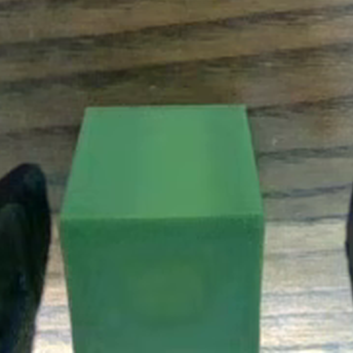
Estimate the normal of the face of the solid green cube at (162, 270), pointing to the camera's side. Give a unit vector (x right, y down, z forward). [0.01, 0.55, -0.84]
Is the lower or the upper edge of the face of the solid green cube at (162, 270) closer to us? upper
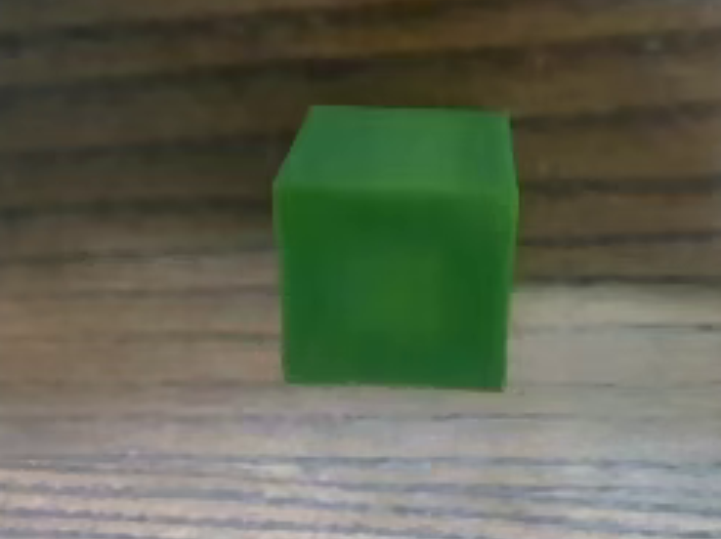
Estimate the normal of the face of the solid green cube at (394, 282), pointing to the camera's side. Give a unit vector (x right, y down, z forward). [-0.12, 0.42, -0.90]
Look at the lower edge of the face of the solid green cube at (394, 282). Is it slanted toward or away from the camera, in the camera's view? away
